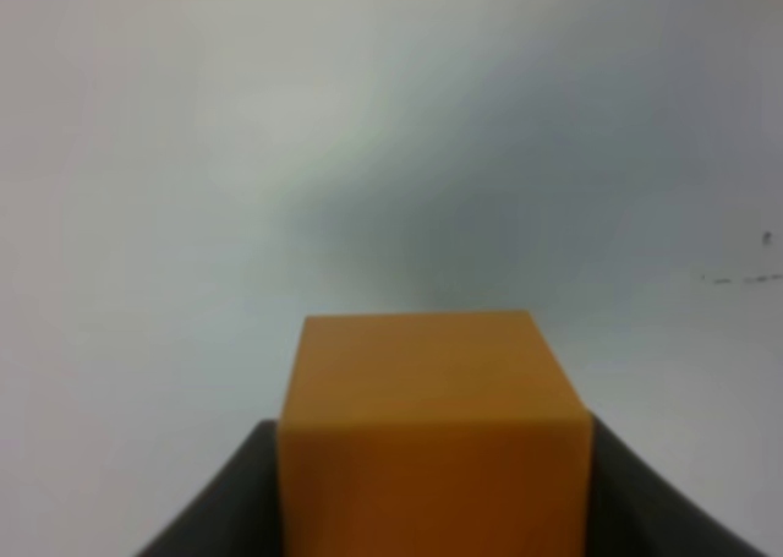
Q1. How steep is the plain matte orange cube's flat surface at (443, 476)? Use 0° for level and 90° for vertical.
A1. 12 degrees

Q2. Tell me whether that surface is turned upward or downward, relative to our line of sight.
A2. downward

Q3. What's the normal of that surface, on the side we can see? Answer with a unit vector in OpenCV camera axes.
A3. x=0.06, y=0.15, z=-0.99

